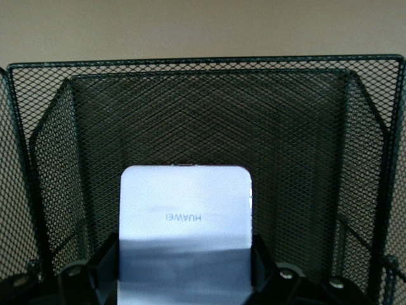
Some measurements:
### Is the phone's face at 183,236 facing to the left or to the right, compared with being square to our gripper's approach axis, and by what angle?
2° to the left

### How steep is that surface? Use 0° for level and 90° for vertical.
18°

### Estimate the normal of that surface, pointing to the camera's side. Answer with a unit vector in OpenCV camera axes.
(-0.04, -0.14, -0.99)

